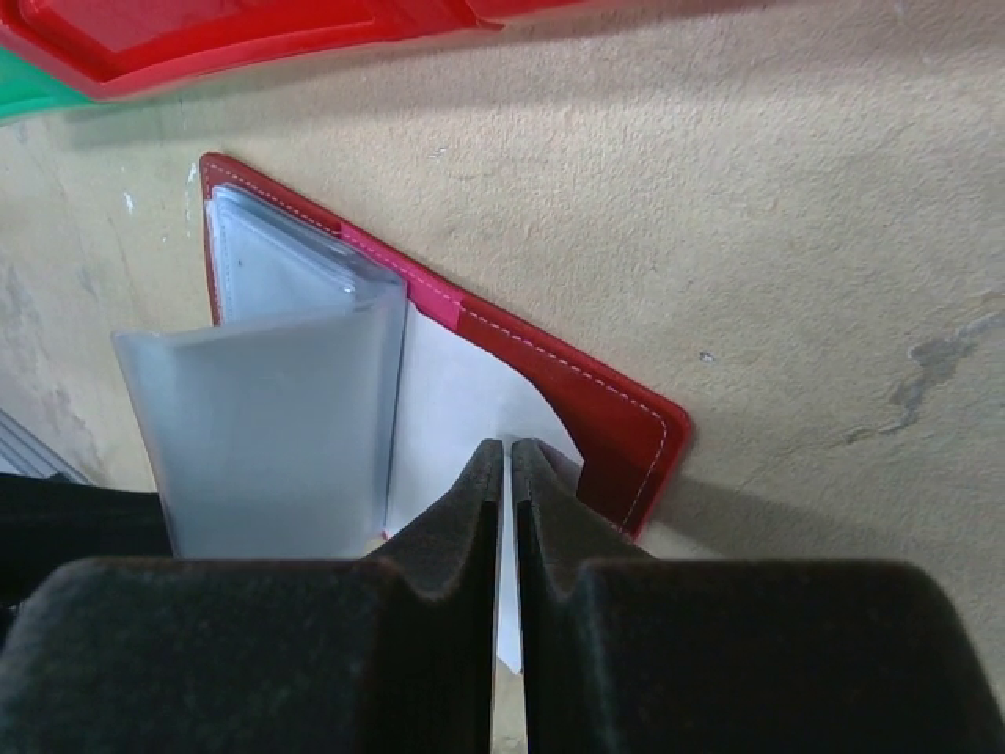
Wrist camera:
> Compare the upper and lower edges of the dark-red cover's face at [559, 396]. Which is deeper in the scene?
lower
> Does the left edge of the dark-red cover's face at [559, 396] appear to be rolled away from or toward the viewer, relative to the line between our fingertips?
away
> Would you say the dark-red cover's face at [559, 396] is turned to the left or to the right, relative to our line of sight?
left
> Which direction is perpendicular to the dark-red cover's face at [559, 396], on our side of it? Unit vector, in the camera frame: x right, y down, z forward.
x=-0.59, y=0.38, z=-0.71
